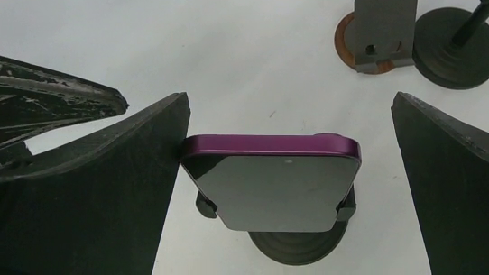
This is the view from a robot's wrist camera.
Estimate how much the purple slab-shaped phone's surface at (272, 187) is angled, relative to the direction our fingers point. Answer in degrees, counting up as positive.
-3

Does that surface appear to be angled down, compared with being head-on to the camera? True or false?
True.

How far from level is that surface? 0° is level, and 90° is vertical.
78°.

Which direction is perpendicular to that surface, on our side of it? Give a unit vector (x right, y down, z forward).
[-0.08, 0.91, -0.40]

